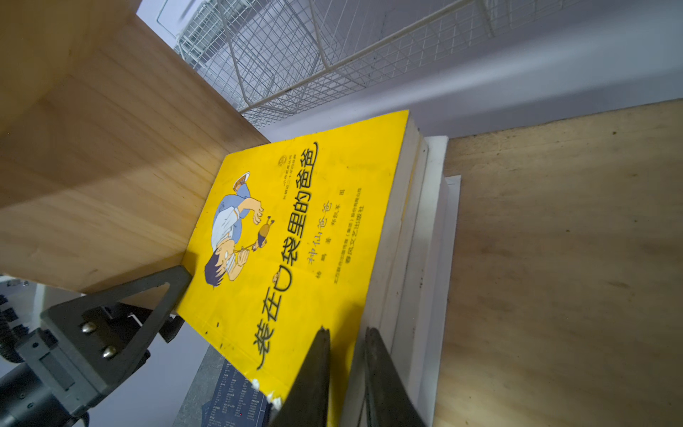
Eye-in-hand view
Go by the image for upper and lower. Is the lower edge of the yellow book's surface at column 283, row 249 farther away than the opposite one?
No.
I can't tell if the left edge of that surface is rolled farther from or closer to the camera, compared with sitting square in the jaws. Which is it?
Farther.
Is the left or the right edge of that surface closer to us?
The right edge.
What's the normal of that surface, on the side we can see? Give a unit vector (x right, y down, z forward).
[-0.61, -0.38, -0.70]
